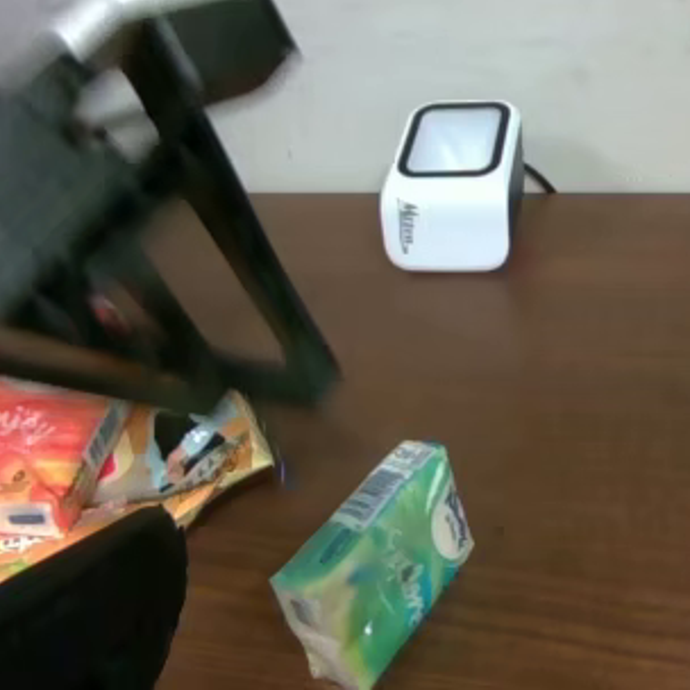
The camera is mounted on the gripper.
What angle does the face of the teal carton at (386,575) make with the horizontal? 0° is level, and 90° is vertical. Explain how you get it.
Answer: Normal (right, down, forward): [0.71, 0.15, -0.69]
Up: [-0.20, -0.83, -0.53]
Result: 84 degrees
